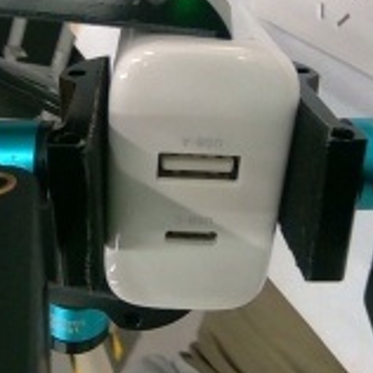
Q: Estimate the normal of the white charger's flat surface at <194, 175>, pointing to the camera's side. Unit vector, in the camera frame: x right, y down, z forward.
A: x=0.13, y=0.45, z=-0.88
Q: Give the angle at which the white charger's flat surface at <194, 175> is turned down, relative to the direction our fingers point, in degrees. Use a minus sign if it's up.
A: 0
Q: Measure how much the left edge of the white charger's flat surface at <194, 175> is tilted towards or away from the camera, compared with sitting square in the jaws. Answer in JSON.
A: {"direction": "towards", "degrees": 2}
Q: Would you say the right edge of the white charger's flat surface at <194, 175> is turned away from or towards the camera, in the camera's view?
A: Away
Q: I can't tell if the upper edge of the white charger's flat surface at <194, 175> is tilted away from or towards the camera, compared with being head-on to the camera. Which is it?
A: Towards
